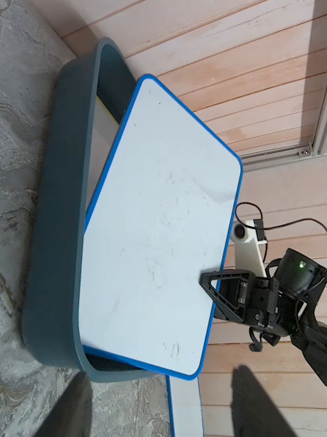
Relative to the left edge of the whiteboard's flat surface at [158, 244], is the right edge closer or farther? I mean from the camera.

farther

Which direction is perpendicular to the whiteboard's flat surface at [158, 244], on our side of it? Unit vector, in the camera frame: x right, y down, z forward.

x=0.67, y=-0.08, z=-0.74

